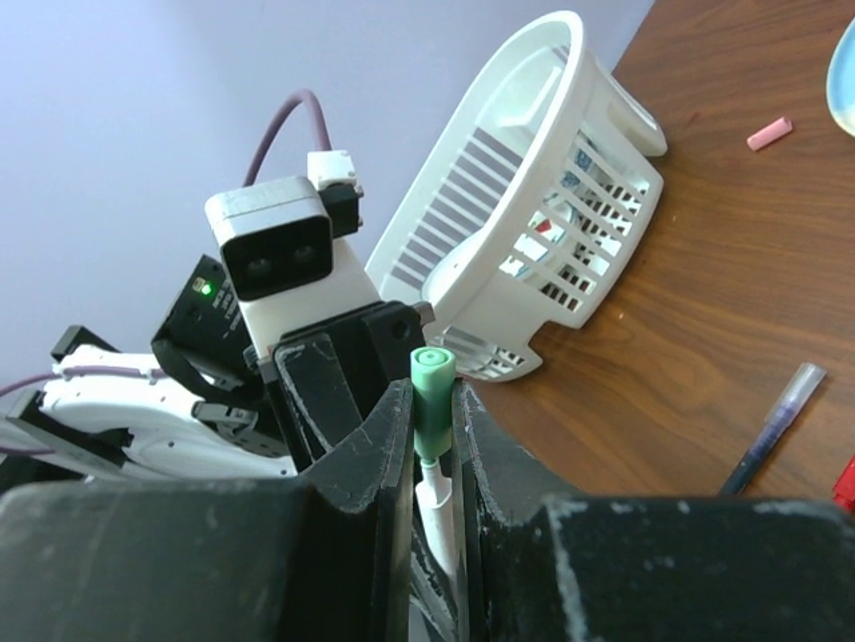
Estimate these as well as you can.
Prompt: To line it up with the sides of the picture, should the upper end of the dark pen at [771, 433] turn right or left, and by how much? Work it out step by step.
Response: Ends: upper [817, 365]; lower [727, 499]
Result: turn it left by 34°

